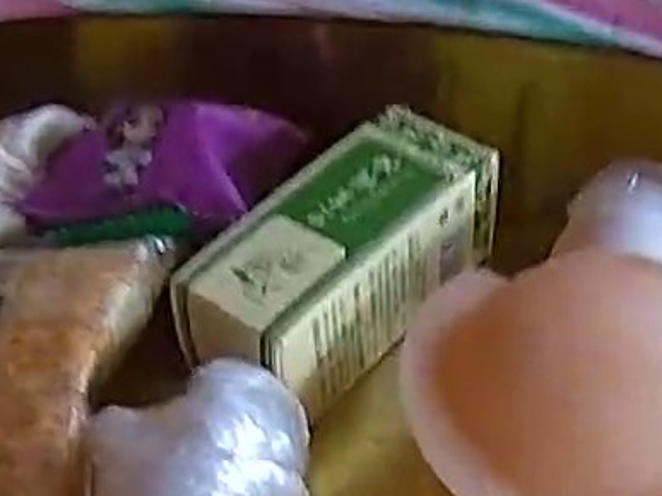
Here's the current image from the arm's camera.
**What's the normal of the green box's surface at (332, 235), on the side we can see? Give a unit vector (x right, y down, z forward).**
x=-0.08, y=-0.72, z=-0.69

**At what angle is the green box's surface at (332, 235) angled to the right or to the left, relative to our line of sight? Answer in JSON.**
{"direction": "left", "degrees": 6}

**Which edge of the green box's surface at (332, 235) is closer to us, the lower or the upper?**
Lower

